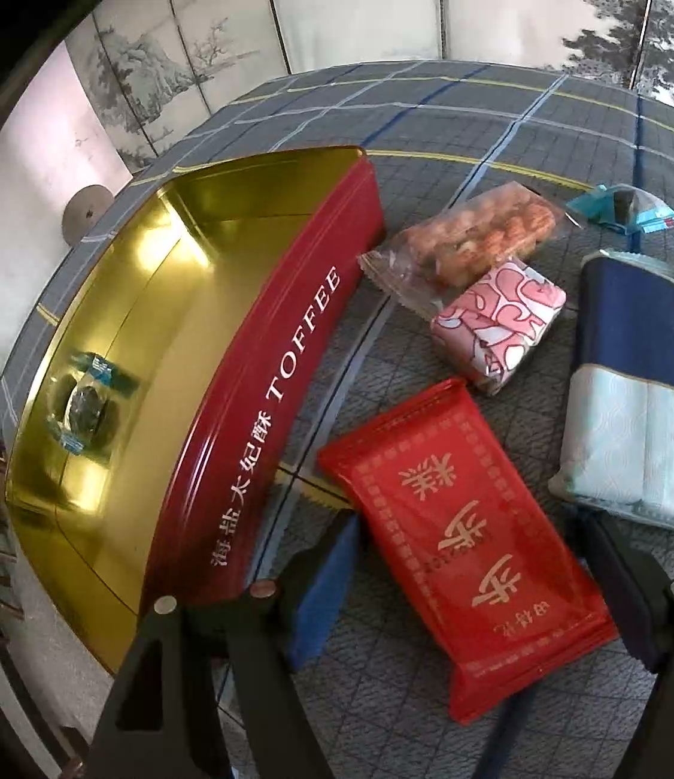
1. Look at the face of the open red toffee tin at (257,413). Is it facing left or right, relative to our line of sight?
Right.
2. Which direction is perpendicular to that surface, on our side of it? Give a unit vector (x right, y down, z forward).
[0.87, 0.19, -0.45]
